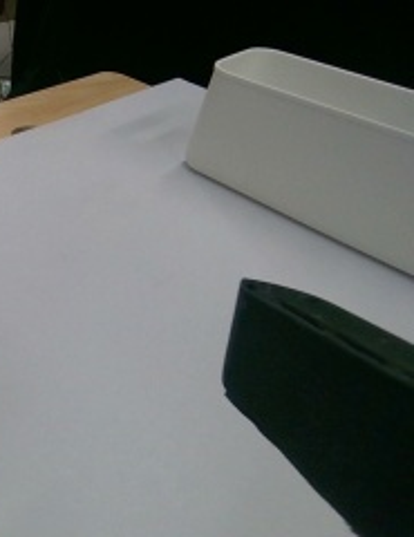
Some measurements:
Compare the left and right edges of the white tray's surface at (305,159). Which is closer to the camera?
right
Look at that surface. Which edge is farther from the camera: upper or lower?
lower
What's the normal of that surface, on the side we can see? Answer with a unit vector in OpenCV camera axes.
x=-0.48, y=0.42, z=-0.77
